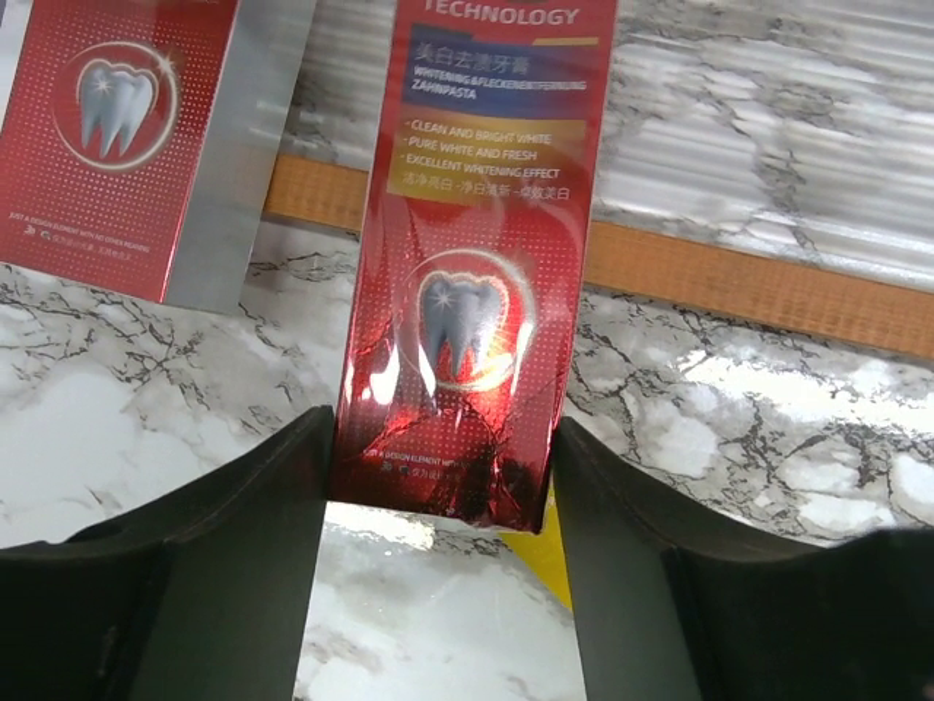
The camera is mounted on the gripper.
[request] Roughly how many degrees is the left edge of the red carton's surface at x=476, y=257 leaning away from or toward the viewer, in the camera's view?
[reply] away from the viewer by 2 degrees
